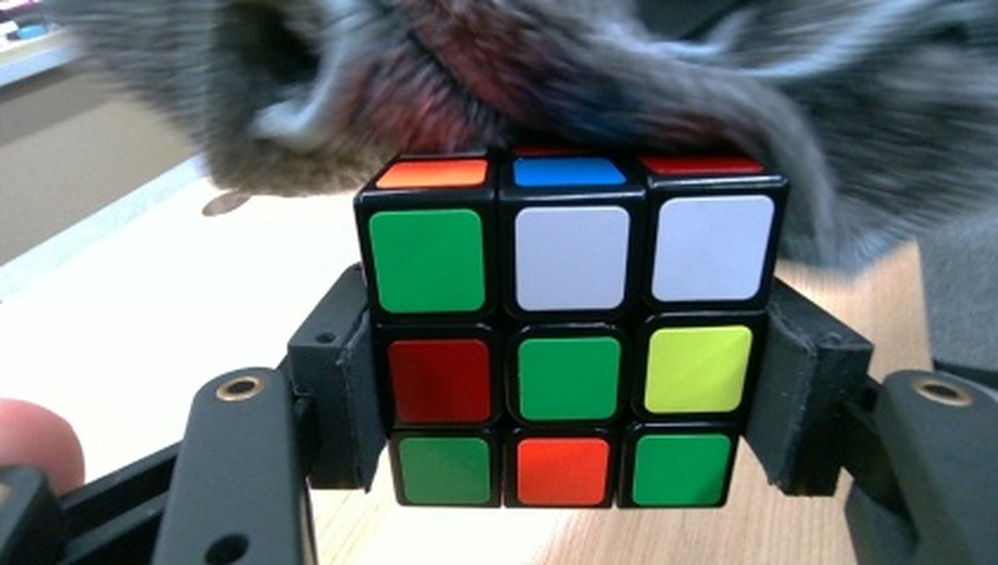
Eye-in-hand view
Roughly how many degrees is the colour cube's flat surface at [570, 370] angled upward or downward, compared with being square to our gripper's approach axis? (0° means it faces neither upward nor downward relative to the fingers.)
3 degrees down
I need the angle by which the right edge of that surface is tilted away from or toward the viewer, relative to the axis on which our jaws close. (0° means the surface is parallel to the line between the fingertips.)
2 degrees toward
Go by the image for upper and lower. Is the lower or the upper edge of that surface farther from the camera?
Lower
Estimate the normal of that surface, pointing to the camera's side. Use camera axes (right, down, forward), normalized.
x=-0.03, y=0.36, z=-0.93
